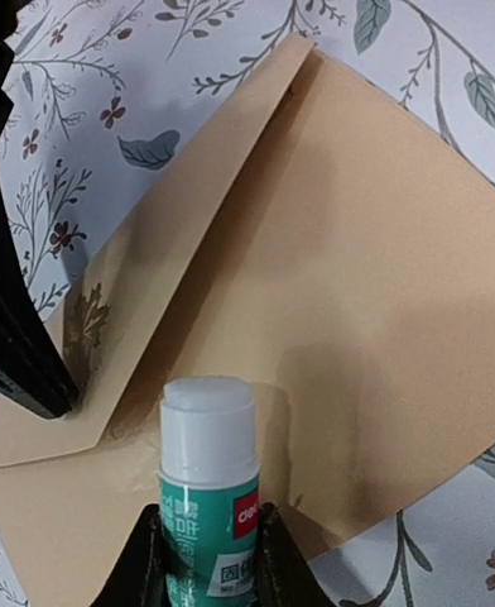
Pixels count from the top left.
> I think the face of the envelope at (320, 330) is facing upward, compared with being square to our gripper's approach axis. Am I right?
yes
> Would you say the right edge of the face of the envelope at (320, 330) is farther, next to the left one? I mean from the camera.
no
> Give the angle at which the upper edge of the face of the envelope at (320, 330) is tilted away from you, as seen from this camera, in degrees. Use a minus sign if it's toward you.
2
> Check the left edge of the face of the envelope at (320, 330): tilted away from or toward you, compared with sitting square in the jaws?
away
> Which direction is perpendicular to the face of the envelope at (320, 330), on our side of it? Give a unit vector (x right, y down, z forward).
[-0.46, -0.09, -0.88]
